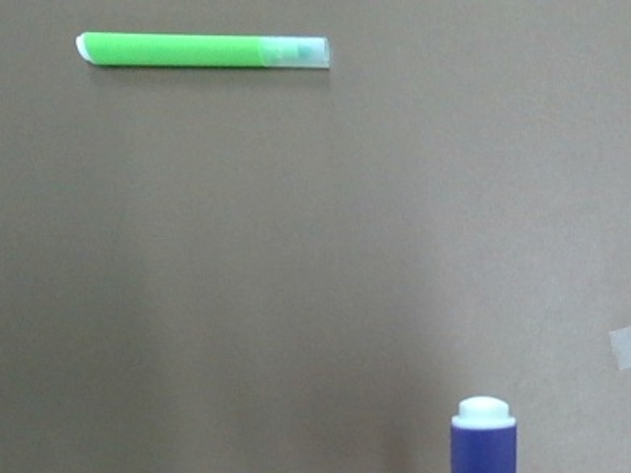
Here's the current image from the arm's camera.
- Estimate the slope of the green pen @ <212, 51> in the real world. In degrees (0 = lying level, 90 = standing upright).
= 2 degrees
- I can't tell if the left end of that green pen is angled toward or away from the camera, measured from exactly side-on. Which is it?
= away
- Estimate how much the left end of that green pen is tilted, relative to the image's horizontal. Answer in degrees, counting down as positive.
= -1
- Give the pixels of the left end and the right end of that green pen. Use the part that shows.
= <77, 47> and <329, 53>
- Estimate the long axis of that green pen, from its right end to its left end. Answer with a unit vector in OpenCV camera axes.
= [-0.97, 0.04, 0.22]
